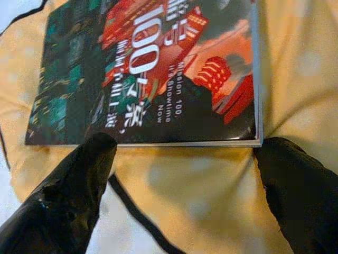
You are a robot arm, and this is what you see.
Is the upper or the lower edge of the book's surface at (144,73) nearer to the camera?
the lower edge
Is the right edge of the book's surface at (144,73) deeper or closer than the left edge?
closer
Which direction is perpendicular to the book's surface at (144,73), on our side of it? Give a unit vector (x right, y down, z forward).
(-0.55, -0.16, -0.82)
